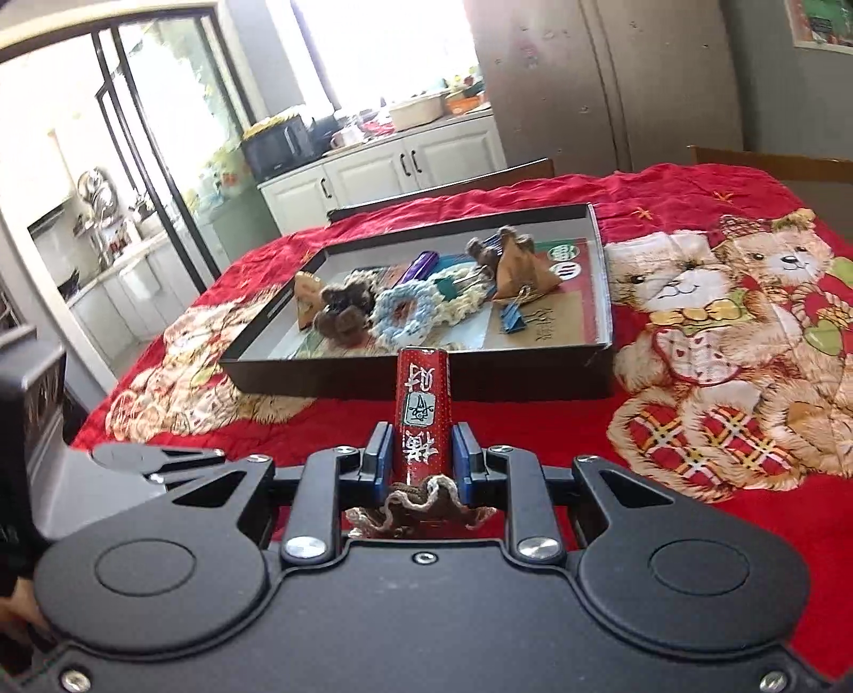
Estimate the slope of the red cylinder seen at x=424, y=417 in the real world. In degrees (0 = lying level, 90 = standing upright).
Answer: 8 degrees
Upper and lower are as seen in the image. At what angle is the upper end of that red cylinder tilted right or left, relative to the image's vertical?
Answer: 0 degrees
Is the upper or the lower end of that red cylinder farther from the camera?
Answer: the upper end
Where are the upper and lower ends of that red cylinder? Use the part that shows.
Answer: x=423, y=347 and x=424, y=486
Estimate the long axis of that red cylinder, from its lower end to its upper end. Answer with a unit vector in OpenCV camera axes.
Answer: (-0.01, -0.73, 0.69)
